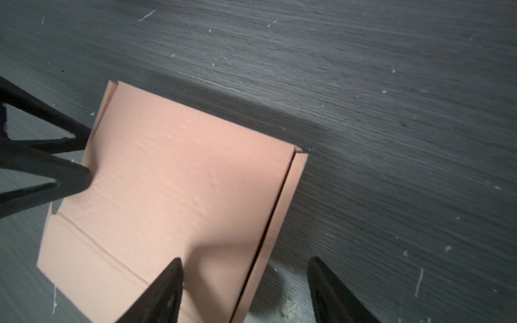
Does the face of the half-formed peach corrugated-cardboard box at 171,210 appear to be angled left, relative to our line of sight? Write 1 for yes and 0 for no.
1

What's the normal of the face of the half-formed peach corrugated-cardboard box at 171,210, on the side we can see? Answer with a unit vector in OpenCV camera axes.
[-0.19, -0.19, -0.96]

